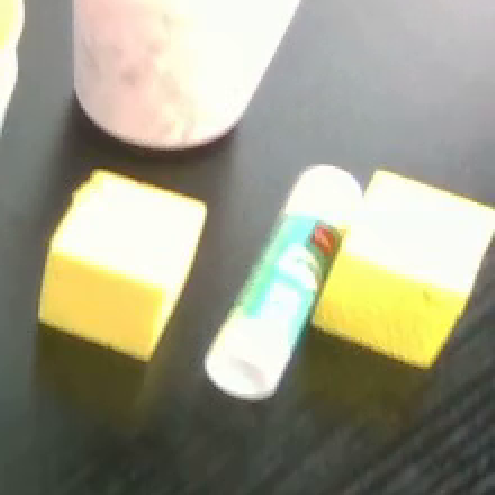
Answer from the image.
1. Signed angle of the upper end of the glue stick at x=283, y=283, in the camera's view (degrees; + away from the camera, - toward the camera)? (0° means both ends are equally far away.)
40
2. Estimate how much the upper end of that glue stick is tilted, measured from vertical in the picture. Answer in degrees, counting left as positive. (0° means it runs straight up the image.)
-25
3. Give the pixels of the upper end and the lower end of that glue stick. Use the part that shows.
x=337, y=168 and x=231, y=394
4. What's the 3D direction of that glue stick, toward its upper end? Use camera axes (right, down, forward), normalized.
(0.32, -0.69, 0.65)
